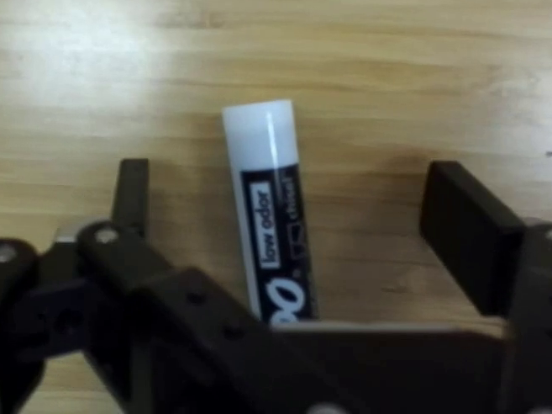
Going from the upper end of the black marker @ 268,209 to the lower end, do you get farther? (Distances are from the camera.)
Yes.

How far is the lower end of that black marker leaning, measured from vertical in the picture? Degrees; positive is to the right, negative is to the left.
9

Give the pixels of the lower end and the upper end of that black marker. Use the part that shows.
287,323 and 250,103

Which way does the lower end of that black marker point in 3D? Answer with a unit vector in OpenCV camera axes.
(0.15, 0.98, 0.15)

